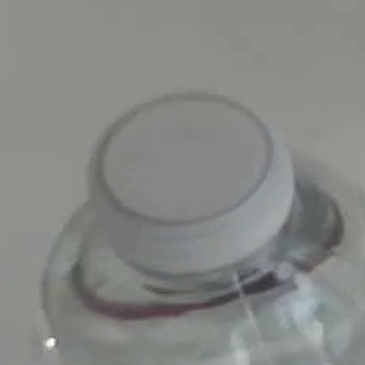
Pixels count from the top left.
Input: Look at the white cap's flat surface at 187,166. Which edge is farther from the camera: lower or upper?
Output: The upper edge.
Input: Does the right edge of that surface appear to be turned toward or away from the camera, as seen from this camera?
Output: Toward the camera.
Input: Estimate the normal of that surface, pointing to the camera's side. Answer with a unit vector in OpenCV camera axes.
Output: (-0.17, -0.49, -0.86)
